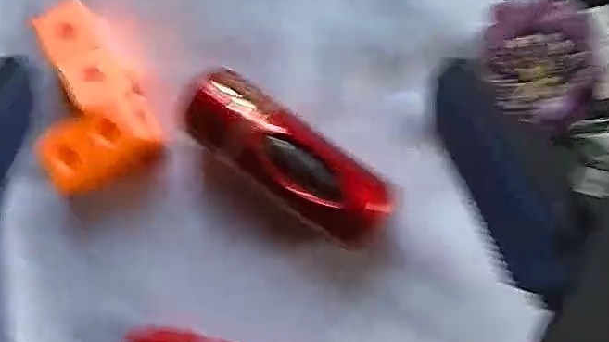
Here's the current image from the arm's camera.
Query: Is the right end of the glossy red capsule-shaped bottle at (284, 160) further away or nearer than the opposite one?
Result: nearer
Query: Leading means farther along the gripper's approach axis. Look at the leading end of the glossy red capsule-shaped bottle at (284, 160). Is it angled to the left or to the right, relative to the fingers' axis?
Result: left
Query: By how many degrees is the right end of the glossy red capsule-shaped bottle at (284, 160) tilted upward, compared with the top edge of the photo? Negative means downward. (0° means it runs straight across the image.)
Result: -37
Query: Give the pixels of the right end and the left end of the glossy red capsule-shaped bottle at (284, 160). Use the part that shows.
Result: (379, 227) and (191, 88)
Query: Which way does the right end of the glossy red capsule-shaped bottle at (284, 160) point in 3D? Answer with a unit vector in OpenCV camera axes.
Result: x=0.79, y=0.60, z=-0.11
